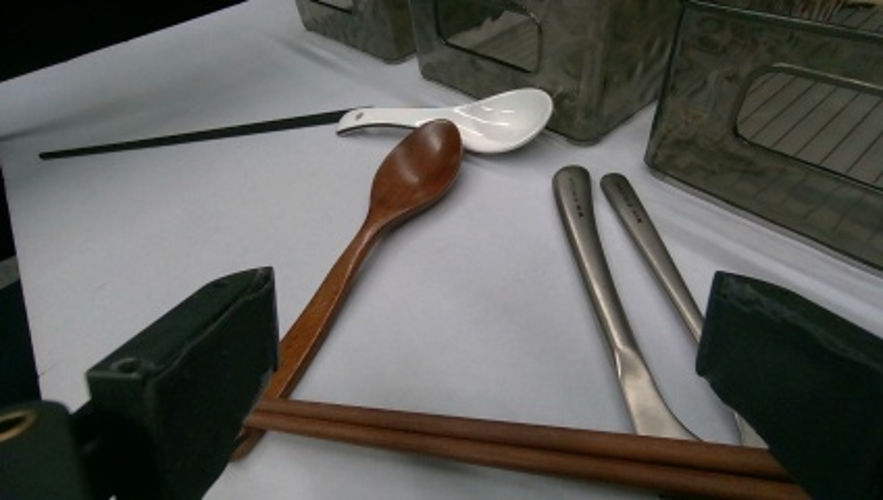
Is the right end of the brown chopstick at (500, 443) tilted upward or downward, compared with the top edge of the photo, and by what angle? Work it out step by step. Ends: right (804, 483); left (249, 409)
Result: 8 degrees down.
